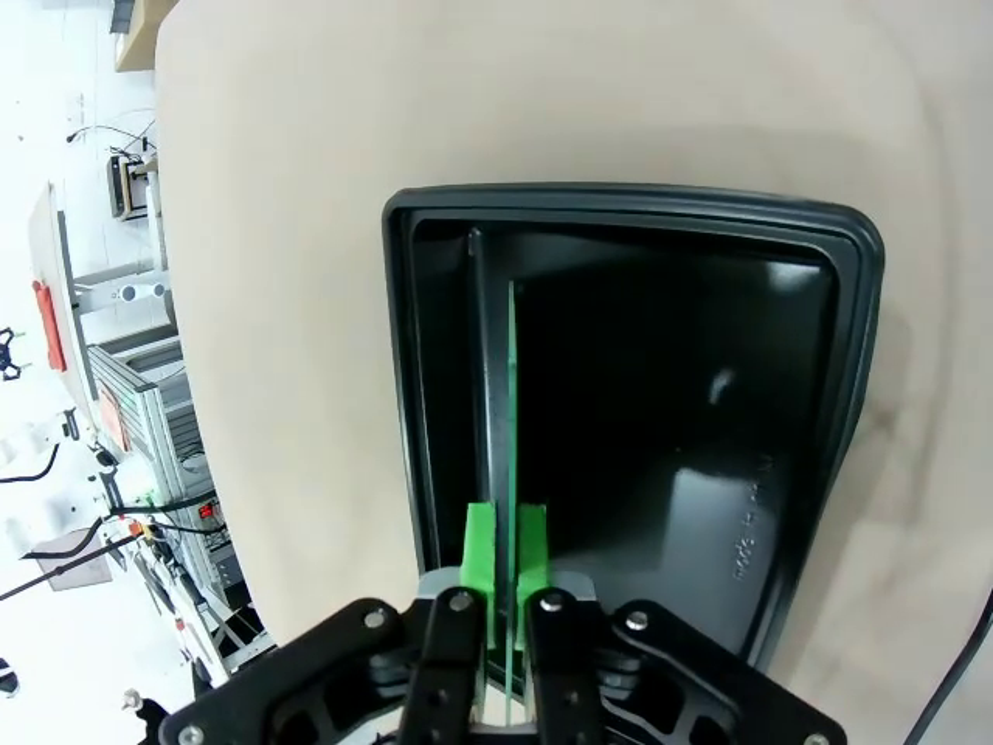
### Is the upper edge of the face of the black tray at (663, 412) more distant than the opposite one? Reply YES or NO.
NO

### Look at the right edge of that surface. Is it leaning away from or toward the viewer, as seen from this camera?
toward

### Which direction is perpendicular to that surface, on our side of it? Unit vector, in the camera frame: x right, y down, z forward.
[-0.63, 0.28, -0.72]

